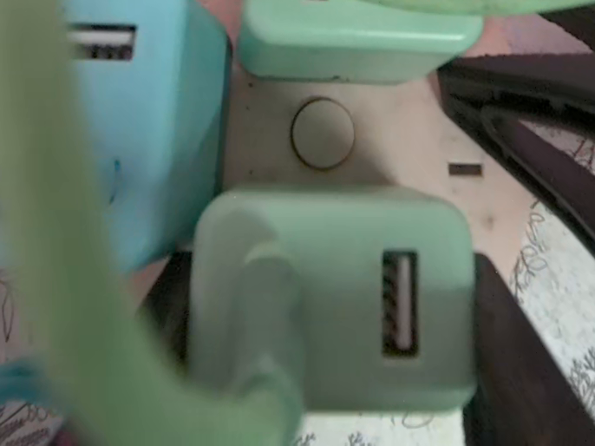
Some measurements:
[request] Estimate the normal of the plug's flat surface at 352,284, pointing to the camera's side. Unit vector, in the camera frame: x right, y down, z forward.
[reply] [-0.01, 0.18, -0.98]
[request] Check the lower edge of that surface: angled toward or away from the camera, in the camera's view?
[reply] away from the camera
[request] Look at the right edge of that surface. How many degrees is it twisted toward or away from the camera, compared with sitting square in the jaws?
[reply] 2° away from the camera
